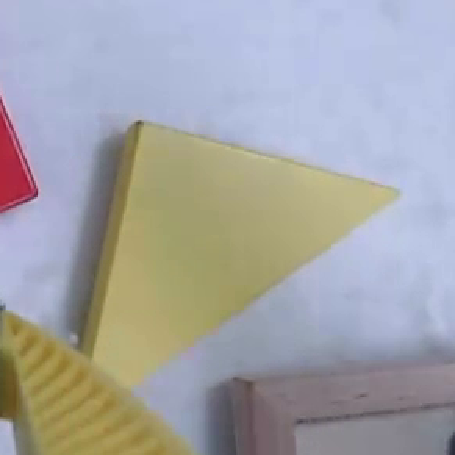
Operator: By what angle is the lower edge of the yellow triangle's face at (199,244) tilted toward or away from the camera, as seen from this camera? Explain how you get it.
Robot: Normal (right, down, forward): (0.47, -0.05, -0.88)
Result: 2° toward the camera
